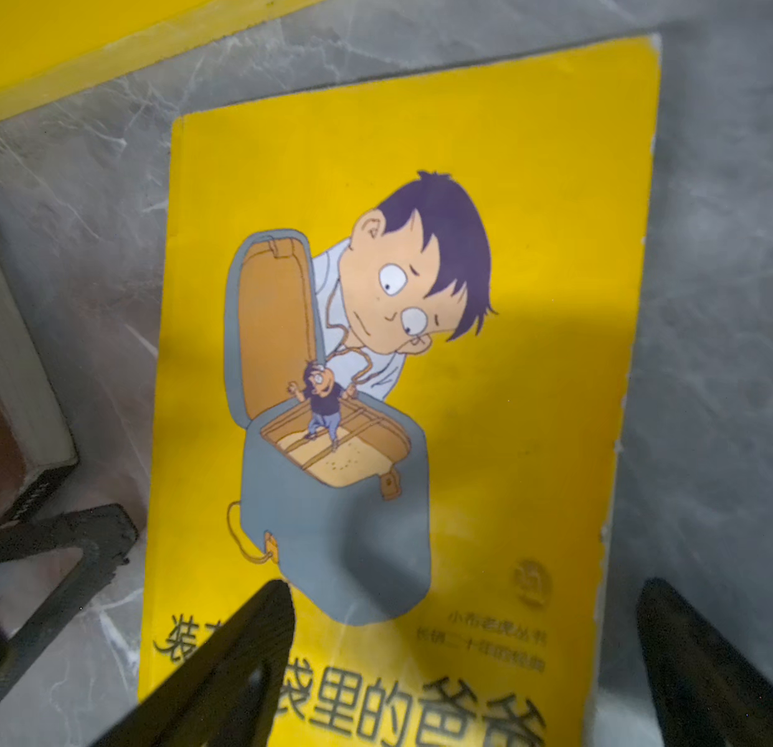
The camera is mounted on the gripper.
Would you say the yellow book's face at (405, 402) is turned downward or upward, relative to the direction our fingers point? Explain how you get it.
Normal (right, down, forward): [-0.51, 0.00, -0.86]
Fingers: [0.15, -0.47, 0.87]
Result: Up
